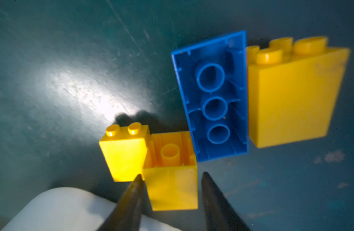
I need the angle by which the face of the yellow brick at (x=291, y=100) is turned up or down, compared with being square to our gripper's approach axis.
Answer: 2° up.
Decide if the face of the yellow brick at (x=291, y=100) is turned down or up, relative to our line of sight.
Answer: Down.
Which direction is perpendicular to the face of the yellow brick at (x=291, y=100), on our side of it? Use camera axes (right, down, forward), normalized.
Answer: [0.03, 0.46, -0.89]
